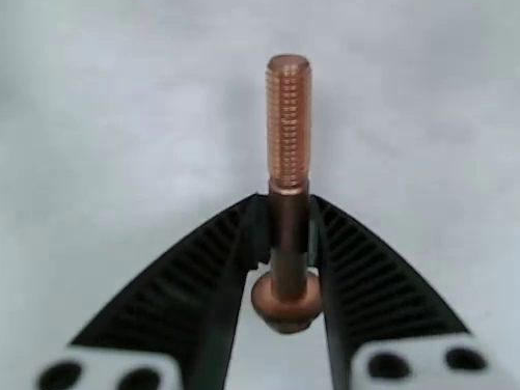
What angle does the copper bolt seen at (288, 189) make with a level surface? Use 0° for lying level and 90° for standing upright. 0°
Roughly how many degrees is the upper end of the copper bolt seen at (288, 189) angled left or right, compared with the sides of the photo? right by 1°
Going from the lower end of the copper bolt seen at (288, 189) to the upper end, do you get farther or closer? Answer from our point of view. closer
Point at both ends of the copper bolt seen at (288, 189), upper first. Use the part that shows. (289, 55) and (287, 332)
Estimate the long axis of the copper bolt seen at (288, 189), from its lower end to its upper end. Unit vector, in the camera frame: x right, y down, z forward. x=-0.02, y=-0.86, z=-0.50
